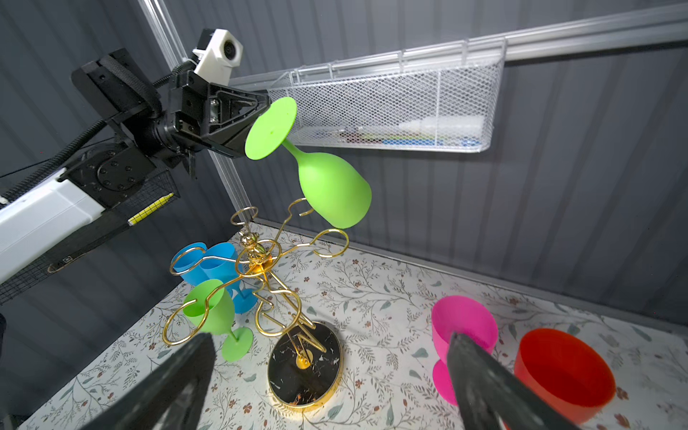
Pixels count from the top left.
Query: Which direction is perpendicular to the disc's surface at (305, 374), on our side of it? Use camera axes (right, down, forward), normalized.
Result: x=-0.17, y=-0.80, z=-0.57
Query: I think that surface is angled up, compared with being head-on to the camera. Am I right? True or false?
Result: true
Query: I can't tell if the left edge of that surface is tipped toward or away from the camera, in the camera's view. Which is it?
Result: away from the camera
